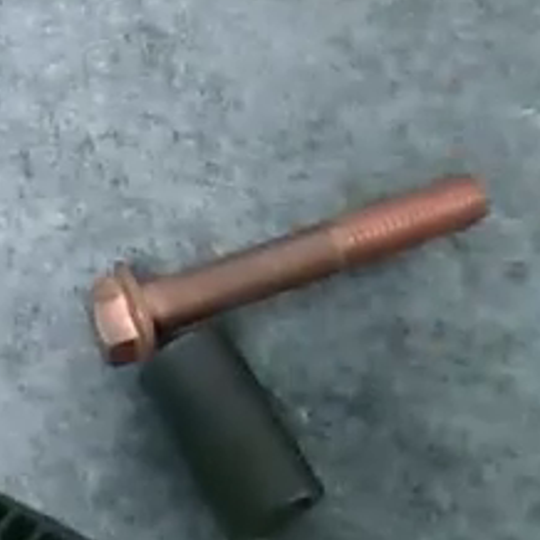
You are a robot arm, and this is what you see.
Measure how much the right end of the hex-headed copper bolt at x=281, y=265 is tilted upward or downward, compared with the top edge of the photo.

Up by 19 degrees.

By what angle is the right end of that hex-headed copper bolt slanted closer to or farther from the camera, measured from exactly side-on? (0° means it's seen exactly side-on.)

Farther by 16 degrees.

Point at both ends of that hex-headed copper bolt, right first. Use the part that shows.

x=486, y=195 and x=93, y=329

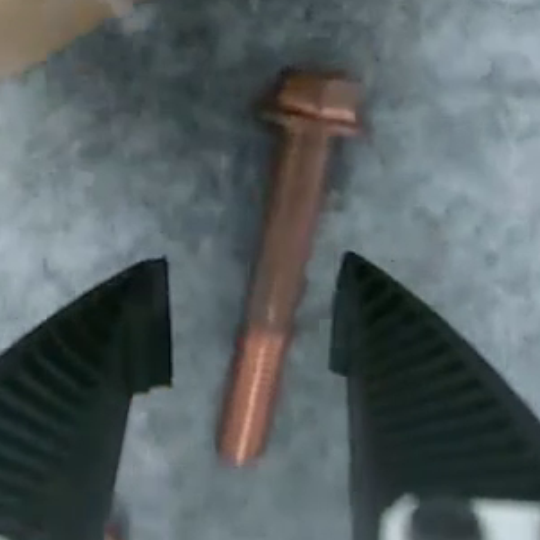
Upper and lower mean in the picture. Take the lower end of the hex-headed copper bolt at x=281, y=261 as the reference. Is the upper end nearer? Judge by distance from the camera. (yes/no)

Yes.

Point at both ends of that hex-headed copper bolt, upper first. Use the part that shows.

x=321, y=70 and x=239, y=466

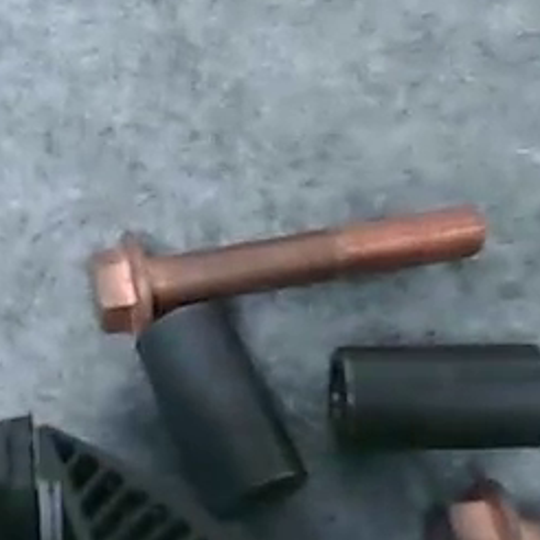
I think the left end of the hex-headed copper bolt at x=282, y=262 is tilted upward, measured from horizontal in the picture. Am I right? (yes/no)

No.

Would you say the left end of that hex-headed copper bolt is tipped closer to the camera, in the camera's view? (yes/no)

Yes.

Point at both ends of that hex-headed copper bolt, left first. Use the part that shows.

x=93, y=294 and x=486, y=229

